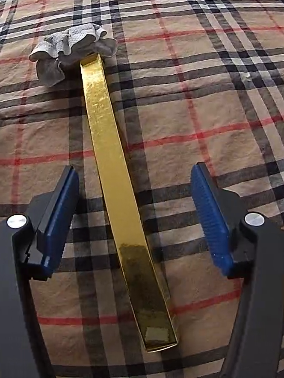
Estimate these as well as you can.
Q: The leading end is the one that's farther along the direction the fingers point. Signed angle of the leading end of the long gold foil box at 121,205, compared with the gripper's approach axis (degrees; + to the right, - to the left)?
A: -18
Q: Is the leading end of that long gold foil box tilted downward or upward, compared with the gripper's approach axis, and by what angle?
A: Up by 38 degrees
